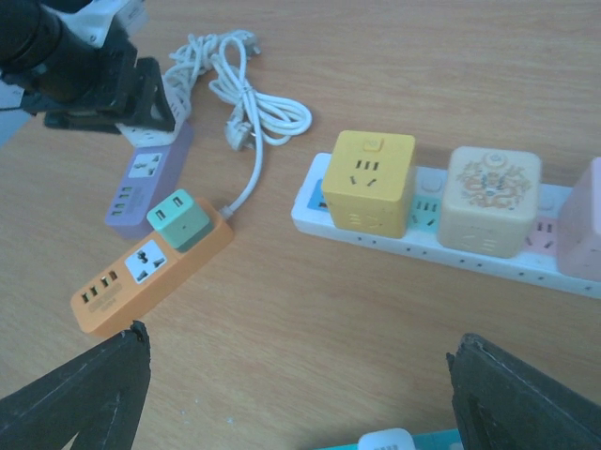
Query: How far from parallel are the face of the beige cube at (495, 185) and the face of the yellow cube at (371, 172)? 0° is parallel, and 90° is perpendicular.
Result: 2 degrees
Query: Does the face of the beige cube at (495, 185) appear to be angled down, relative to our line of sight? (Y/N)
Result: N
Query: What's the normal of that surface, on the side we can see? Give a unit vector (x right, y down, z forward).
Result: [-0.25, -0.49, -0.83]
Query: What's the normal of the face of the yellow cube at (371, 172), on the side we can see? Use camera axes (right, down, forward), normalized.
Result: [-0.26, -0.46, -0.85]
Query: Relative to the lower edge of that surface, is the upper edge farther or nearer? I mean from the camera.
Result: farther
